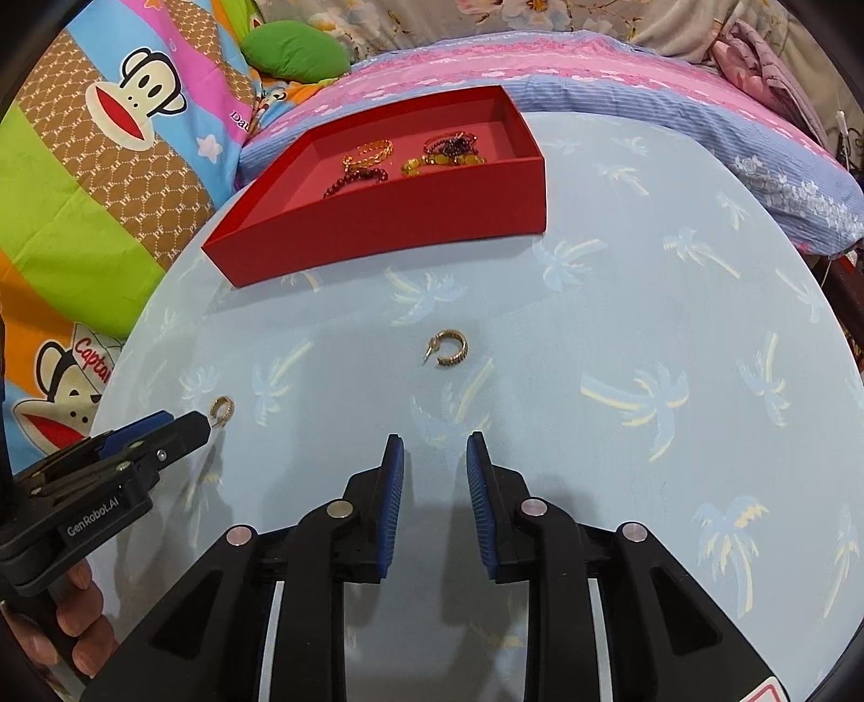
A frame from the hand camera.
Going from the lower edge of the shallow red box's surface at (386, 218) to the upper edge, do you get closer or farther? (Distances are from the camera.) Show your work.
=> Normal (right, down, forward): [-0.06, 0.85, -0.52]
Result: Closer.
